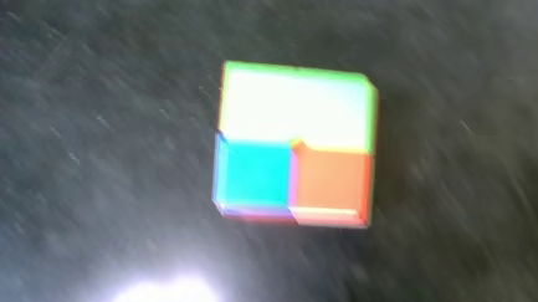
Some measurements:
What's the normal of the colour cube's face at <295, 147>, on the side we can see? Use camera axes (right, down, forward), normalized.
[-0.16, -0.26, -0.95]

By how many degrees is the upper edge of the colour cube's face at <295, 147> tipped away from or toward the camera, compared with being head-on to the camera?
Away by 16°

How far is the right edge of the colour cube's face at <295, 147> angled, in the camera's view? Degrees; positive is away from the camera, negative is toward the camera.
-6

